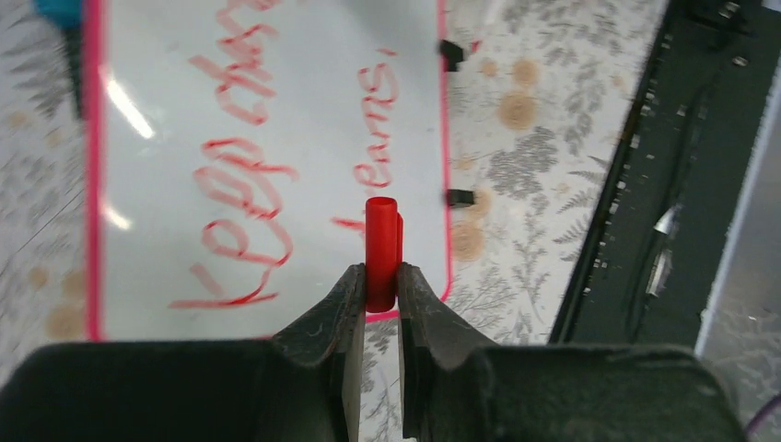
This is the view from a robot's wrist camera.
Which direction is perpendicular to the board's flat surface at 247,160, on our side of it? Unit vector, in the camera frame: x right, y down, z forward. [0.74, -0.05, -0.67]
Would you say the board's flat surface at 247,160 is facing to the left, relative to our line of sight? no
